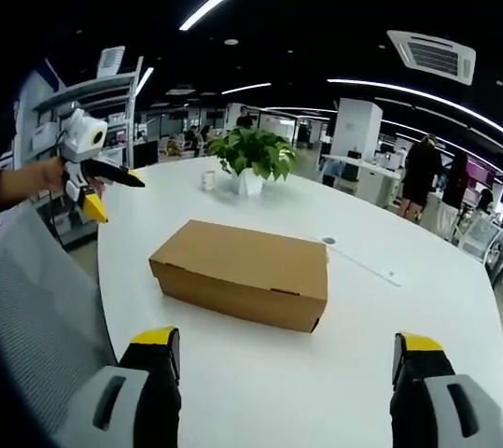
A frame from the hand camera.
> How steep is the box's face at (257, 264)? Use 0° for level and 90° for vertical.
0°
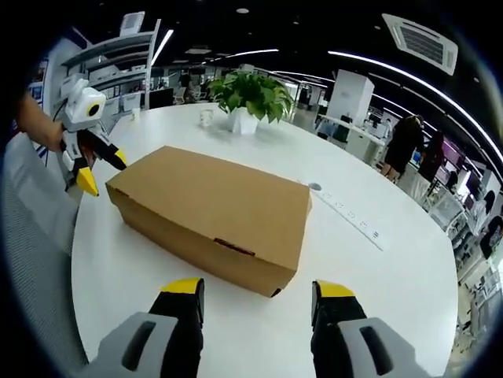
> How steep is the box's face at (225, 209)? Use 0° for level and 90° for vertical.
0°
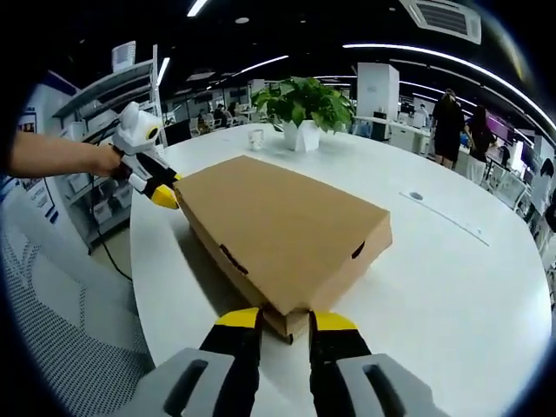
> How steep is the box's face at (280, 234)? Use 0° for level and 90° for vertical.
3°
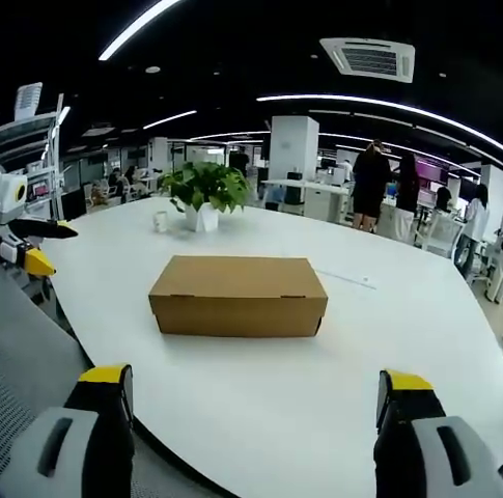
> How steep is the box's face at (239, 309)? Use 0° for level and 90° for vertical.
89°
